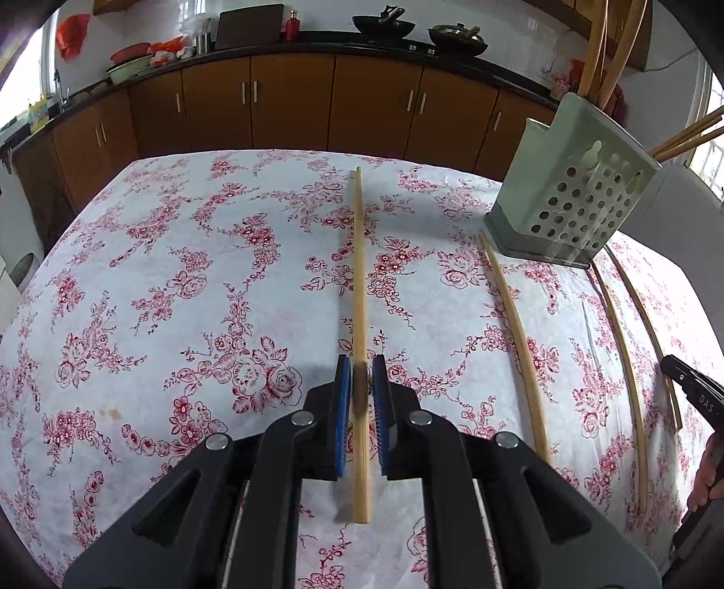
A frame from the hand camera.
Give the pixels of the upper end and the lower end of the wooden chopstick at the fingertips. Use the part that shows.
(x=358, y=167) and (x=362, y=523)

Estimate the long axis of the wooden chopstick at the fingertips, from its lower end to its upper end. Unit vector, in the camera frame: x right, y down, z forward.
(-0.01, -0.77, 0.63)

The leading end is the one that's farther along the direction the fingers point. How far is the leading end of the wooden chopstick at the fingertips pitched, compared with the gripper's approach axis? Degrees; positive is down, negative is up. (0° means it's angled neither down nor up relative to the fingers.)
-35

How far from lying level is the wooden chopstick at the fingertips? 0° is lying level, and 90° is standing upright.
1°.

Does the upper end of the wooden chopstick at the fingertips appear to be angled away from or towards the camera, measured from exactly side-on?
Away.

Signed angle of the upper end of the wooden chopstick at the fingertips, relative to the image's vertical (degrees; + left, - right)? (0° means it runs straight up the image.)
1

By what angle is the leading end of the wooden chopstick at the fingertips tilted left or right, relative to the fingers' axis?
1° left.

